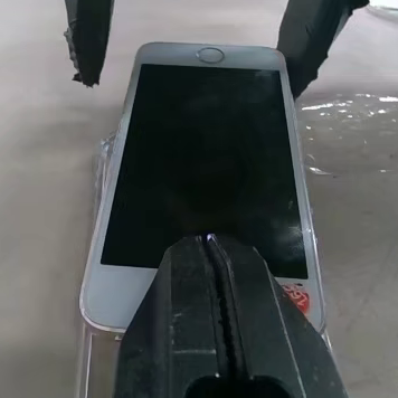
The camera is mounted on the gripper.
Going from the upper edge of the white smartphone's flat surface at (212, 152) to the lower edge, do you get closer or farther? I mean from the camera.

Closer

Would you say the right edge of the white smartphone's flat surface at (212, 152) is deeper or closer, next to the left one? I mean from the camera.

Deeper

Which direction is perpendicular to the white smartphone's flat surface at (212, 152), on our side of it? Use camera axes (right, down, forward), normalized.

(0.11, -0.62, -0.77)

